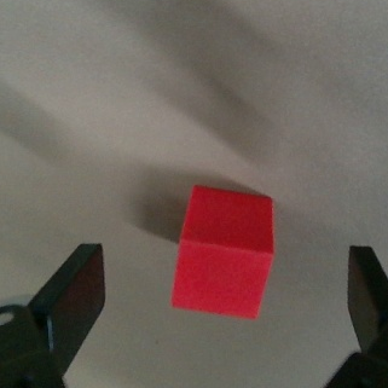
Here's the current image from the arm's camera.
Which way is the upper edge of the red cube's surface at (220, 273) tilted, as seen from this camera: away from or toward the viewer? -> Toward the viewer.
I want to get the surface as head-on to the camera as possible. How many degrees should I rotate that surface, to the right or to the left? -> Turn it to the right by 7 degrees.
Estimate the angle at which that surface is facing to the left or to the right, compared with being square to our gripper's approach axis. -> To the left by 2 degrees.
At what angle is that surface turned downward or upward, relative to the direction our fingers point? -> Downward by 18 degrees.
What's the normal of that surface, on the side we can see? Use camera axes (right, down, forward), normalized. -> (-0.14, 0.56, -0.81)
